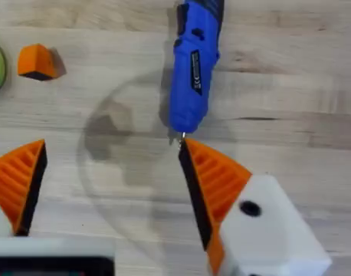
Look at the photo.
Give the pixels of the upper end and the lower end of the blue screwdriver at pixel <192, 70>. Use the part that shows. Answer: <202, 0> and <184, 133>
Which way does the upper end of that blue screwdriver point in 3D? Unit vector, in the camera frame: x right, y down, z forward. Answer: [0.13, -0.99, -0.05]
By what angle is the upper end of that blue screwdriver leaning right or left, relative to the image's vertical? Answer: right by 8 degrees
